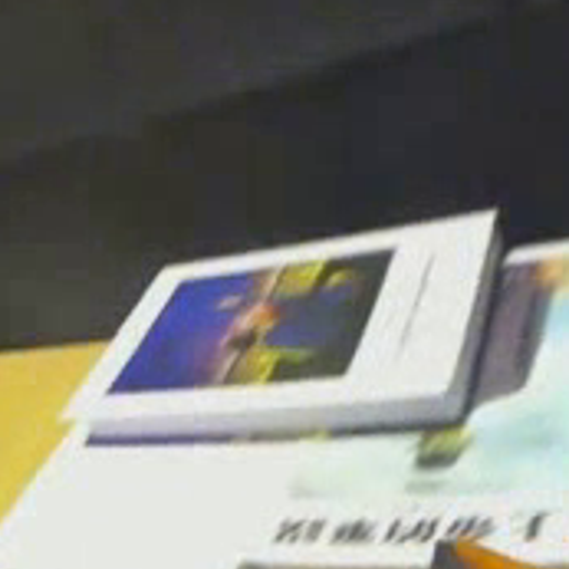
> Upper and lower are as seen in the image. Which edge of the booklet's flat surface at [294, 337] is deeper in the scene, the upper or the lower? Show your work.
Normal (right, down, forward): [-0.41, -0.74, -0.54]
Result: The upper edge.
